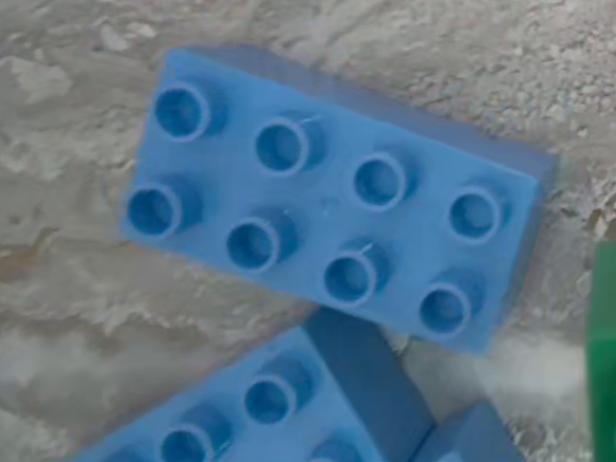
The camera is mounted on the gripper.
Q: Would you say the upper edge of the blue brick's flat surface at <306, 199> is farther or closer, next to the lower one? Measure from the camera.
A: closer
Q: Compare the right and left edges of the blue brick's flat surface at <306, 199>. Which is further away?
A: left
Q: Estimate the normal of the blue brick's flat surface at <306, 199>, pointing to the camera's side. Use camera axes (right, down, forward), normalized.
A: (-0.45, 0.23, -0.86)
